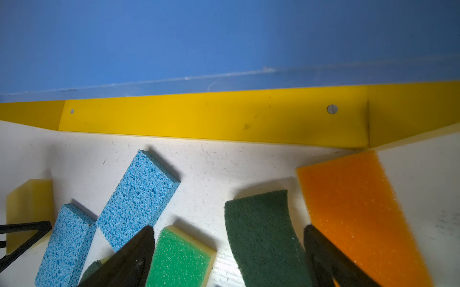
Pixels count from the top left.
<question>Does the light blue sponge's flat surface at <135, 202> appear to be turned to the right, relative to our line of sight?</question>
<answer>no</answer>
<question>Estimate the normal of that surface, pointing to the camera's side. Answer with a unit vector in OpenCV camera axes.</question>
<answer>(-0.31, -0.16, -0.94)</answer>
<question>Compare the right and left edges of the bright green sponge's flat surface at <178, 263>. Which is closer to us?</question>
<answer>right</answer>
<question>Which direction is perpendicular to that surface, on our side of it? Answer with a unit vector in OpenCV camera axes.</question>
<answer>(-0.29, -0.16, -0.94)</answer>
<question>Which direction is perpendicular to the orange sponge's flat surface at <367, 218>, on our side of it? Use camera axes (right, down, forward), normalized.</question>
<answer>(-0.32, -0.16, -0.93)</answer>
